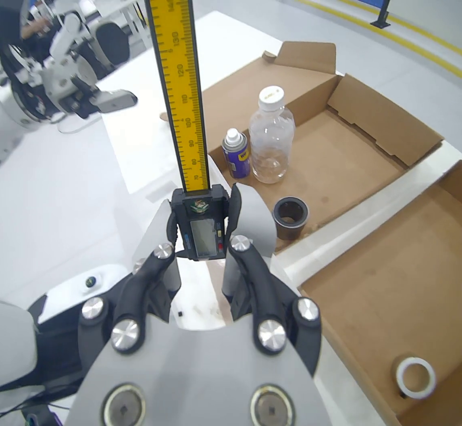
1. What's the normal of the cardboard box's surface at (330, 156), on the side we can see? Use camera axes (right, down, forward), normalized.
(-0.15, -0.34, -0.93)
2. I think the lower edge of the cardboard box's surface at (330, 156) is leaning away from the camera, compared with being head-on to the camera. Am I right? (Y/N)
N
